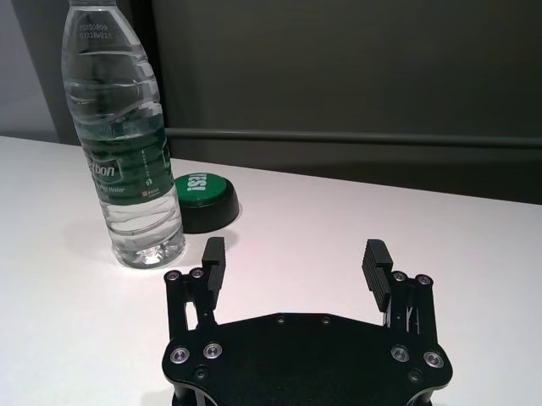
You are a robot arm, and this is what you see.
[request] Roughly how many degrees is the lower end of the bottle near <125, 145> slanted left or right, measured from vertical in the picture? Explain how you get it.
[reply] Ends: lower <153, 266>; upper <92, 0>
Result: 13 degrees right
